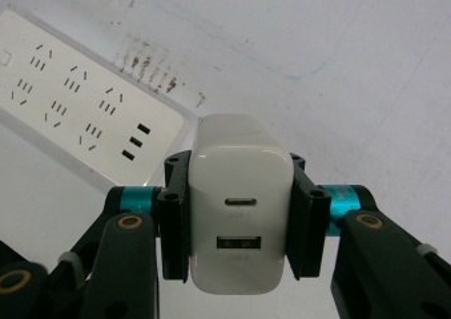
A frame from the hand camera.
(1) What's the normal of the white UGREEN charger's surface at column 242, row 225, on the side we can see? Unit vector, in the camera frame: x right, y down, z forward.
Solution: (0.09, 0.29, -0.95)
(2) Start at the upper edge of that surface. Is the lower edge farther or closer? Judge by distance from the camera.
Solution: farther
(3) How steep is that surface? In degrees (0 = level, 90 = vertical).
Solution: 19°
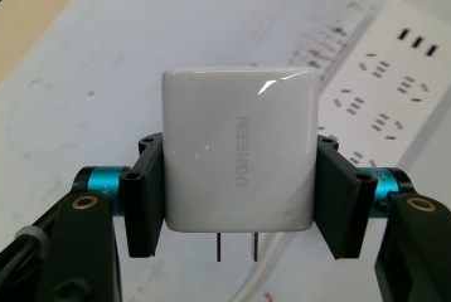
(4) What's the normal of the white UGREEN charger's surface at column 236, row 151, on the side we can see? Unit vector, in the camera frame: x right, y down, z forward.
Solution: (0.04, 0.13, -0.99)
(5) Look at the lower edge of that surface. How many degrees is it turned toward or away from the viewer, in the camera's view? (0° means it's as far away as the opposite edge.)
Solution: away from the viewer by 8°
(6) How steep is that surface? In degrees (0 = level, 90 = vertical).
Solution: 17°
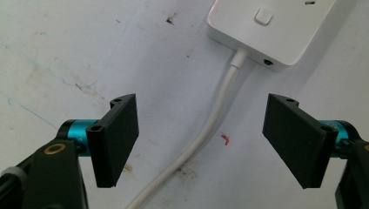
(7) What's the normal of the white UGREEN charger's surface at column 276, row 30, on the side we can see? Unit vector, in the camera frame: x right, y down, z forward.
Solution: (-0.14, -0.01, -0.99)
